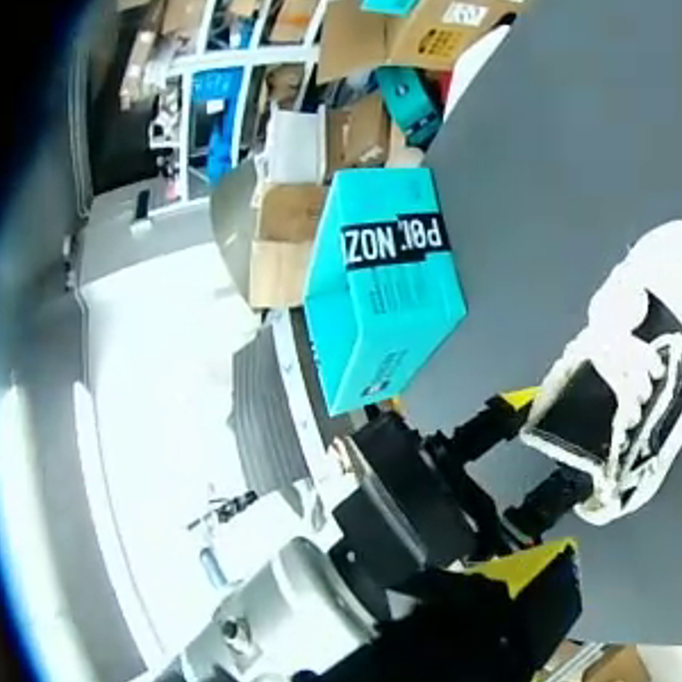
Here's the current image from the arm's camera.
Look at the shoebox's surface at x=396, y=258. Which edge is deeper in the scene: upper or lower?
the upper edge
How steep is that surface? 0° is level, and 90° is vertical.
89 degrees
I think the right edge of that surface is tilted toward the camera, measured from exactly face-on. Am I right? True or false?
false
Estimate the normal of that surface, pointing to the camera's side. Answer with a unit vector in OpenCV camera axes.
(0.16, -0.36, -0.92)
